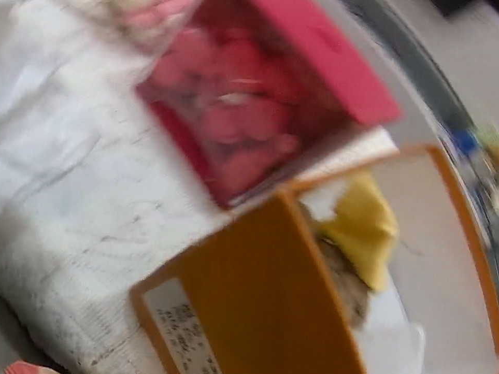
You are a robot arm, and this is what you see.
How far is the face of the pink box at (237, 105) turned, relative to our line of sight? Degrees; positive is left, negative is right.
31
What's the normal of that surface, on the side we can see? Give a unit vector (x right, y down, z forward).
x=-0.51, y=0.23, z=-0.83
